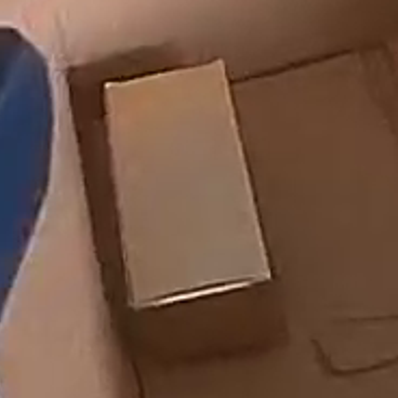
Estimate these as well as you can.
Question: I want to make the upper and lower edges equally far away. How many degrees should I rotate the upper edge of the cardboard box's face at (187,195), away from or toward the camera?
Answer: turn it 39 degrees toward the camera

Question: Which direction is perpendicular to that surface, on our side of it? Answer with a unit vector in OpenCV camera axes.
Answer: x=-0.19, y=-0.62, z=-0.76

